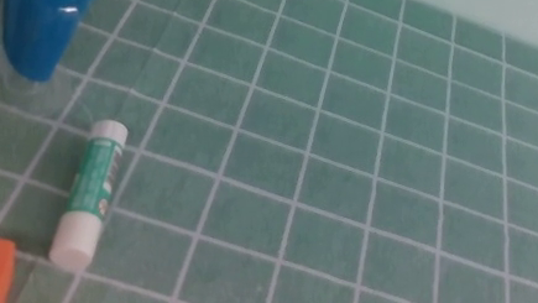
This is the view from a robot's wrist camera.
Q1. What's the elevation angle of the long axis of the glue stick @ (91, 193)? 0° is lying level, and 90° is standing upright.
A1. 0 degrees

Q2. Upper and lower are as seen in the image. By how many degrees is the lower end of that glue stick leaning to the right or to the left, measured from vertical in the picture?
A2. to the left by 17 degrees

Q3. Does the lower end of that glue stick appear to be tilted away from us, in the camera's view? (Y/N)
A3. N

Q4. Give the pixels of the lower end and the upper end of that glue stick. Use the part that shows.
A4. (67, 270) and (114, 121)

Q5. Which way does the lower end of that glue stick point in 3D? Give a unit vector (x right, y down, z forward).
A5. [-0.07, 0.79, -0.61]

